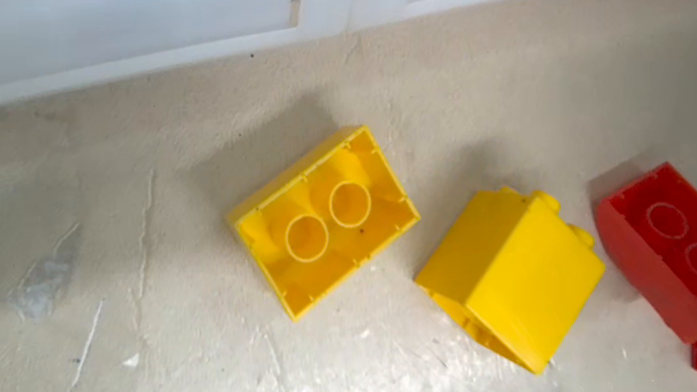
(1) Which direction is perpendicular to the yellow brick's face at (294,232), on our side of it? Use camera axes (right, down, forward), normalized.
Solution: x=0.32, y=0.01, z=-0.95
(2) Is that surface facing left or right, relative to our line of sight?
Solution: Right.
